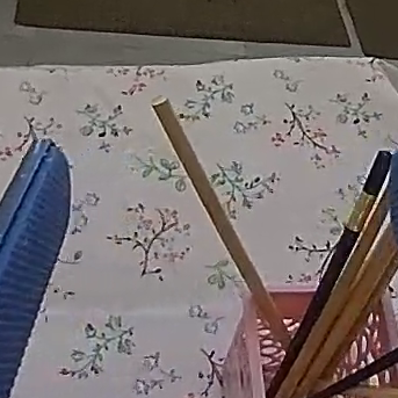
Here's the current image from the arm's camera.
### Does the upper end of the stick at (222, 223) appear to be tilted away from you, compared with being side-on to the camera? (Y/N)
N

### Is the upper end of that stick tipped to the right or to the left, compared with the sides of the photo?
left

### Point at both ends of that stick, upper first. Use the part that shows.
(158, 99) and (288, 344)

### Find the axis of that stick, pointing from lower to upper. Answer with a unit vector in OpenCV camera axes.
x=-0.41, y=-0.80, z=-0.43

